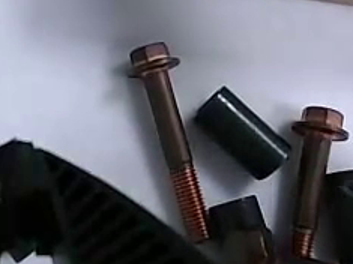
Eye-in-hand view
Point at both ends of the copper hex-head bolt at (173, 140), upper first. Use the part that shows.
(146, 45) and (201, 241)
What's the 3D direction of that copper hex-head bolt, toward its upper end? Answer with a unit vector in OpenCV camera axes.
x=-0.26, y=-0.97, z=0.02
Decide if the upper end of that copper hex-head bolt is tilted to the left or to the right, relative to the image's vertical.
left
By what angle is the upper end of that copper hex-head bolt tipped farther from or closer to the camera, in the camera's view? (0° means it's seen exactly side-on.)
farther by 1 deg
